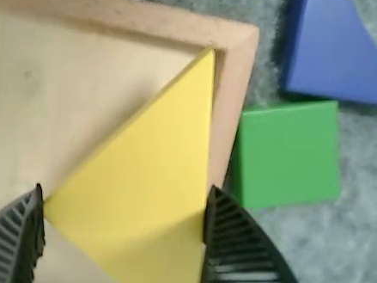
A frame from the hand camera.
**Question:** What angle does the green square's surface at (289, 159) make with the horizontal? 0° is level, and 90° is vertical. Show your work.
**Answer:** Normal (right, down, forward): [0.27, 0.38, -0.88]
Up: [0.28, 0.40, -0.88]
Result: 1 deg

